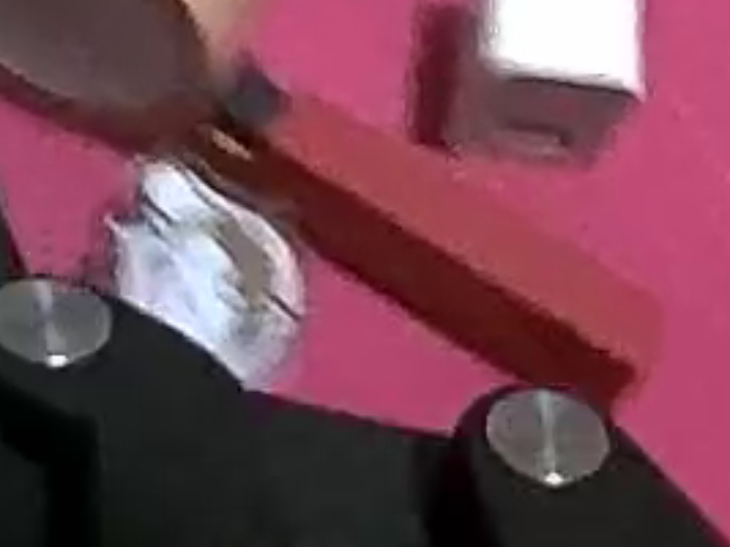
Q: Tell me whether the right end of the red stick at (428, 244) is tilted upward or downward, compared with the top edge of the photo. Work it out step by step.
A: Ends: right (645, 380); left (209, 103)
Result: Downward.
